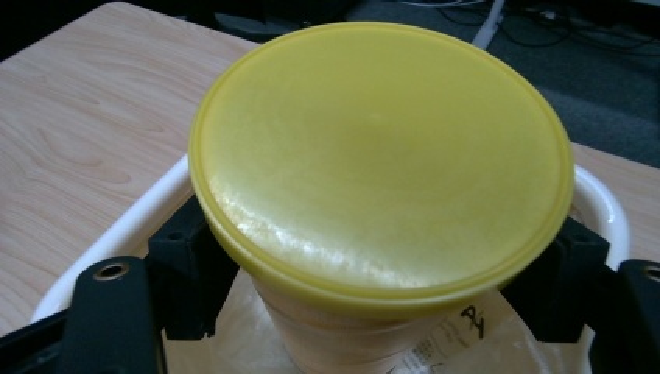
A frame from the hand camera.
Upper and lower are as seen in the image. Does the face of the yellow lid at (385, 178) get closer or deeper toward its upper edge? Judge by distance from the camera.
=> Deeper.
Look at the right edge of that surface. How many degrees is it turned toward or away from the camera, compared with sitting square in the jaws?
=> 0°.
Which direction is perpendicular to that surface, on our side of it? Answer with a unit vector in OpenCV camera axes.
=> (0.02, -0.56, -0.83)
